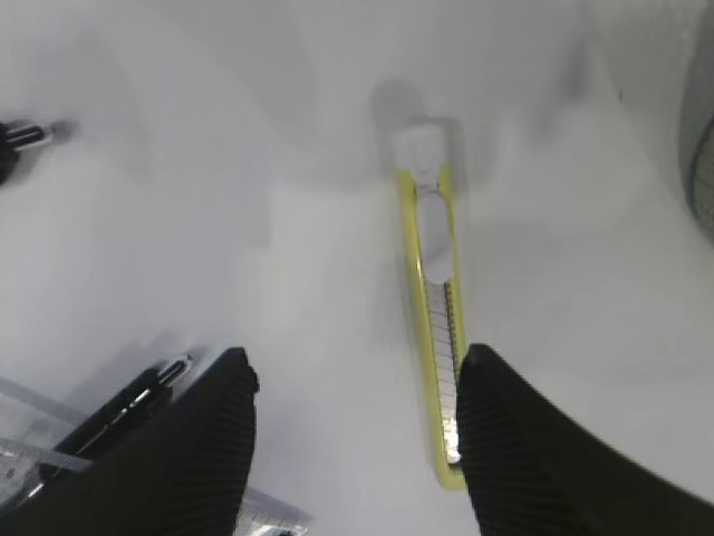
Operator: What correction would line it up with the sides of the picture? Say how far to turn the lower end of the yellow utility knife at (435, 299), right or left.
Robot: turn it 4 deg left
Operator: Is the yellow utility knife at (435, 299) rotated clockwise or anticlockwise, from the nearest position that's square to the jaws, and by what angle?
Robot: 7 deg anticlockwise
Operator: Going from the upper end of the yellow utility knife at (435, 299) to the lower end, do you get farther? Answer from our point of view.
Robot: yes
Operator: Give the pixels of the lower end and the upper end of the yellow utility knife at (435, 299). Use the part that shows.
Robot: (450, 489) and (421, 122)
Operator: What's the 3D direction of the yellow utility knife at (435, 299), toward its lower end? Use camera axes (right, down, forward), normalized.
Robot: x=0.12, y=0.92, z=0.38
